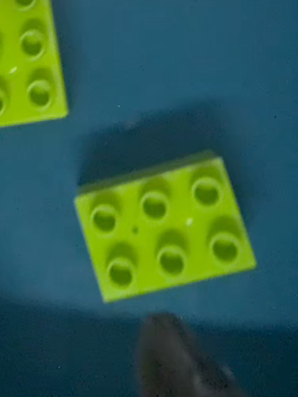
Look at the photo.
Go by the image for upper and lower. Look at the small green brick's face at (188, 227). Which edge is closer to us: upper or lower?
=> the upper edge
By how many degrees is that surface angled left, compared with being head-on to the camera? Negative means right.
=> -7
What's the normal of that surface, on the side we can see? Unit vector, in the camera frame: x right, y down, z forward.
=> x=0.06, y=0.18, z=-0.98
